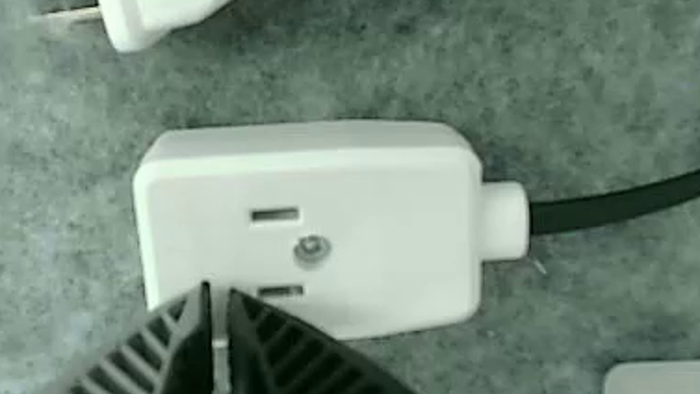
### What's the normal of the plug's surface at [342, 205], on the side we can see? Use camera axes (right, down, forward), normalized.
[0.09, 0.25, -0.96]

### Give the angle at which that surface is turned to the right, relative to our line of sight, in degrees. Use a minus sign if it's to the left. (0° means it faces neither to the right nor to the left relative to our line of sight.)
5

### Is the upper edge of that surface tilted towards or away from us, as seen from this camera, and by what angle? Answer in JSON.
{"direction": "towards", "degrees": 15}

